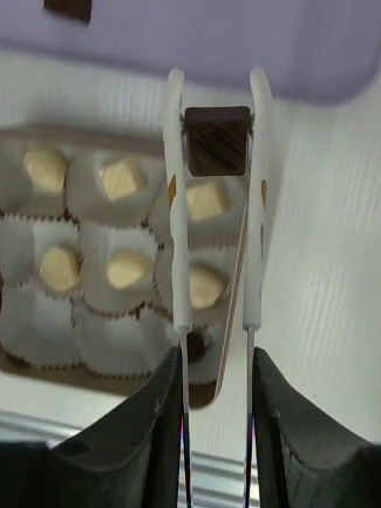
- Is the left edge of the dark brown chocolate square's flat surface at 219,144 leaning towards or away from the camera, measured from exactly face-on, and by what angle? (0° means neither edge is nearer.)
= 5 degrees away from the camera
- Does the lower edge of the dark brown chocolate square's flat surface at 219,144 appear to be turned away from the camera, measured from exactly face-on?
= yep
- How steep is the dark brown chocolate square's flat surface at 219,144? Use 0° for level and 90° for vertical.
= 22 degrees
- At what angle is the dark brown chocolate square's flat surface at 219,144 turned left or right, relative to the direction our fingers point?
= 5 degrees left
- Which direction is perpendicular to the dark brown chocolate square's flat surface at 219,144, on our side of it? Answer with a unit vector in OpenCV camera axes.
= (-0.12, 0.66, -0.74)
